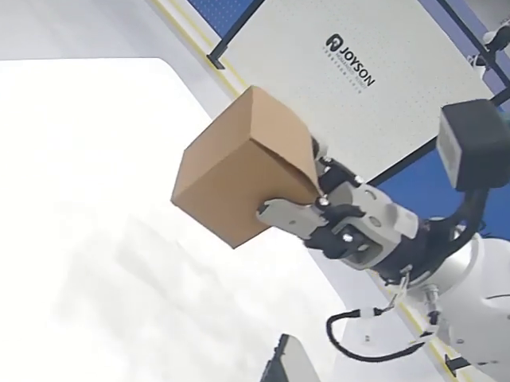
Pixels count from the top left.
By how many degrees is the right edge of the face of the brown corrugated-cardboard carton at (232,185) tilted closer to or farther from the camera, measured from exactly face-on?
Closer by 3 deg.
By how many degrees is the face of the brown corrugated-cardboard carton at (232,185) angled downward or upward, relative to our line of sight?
Down by 36 deg.
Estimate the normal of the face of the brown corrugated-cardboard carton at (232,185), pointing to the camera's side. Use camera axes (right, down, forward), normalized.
[-0.01, 0.60, -0.80]
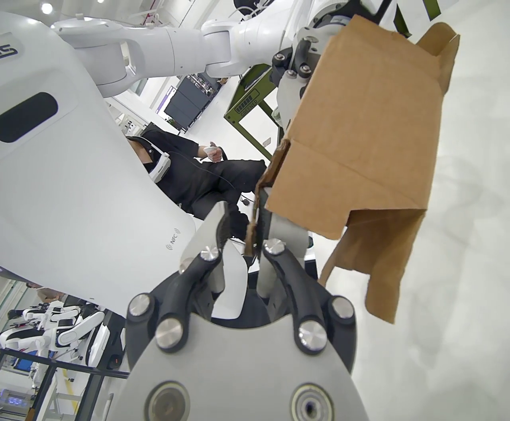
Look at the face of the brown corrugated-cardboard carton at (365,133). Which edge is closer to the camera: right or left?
Left.
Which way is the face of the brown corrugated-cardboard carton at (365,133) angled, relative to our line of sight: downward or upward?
Up.
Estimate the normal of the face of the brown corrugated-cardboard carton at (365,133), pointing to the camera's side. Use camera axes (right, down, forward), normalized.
[0.10, -0.15, -0.98]
